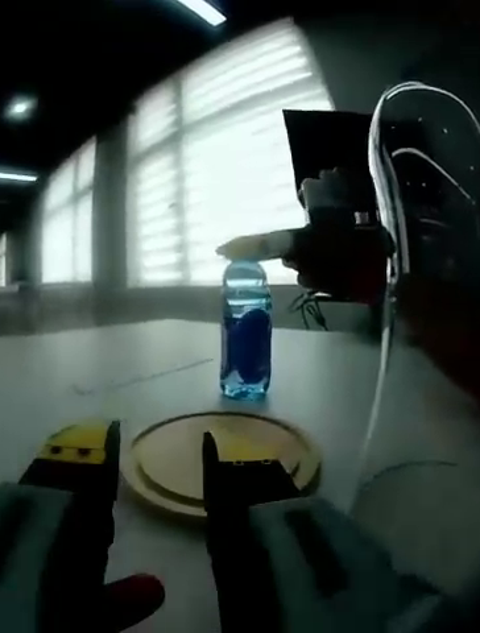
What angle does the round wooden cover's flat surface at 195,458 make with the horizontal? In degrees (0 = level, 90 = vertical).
0°
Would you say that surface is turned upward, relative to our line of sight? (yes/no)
yes
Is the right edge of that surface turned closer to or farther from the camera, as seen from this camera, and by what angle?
farther by 1°
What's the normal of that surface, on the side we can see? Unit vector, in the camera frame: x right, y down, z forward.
(0.00, -0.99, -0.10)
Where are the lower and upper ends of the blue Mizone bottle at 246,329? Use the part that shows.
244,399 and 244,260
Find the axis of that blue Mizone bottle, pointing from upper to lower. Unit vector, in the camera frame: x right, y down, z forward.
(0.01, 1.00, -0.01)
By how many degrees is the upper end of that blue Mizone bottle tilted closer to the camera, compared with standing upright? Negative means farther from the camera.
-7
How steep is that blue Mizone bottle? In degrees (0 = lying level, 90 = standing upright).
83°
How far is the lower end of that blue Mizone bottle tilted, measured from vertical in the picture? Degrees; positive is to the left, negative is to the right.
0
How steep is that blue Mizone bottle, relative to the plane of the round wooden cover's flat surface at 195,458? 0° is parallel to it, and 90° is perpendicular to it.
83°
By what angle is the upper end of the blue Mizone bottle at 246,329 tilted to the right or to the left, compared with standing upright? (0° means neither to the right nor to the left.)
0°
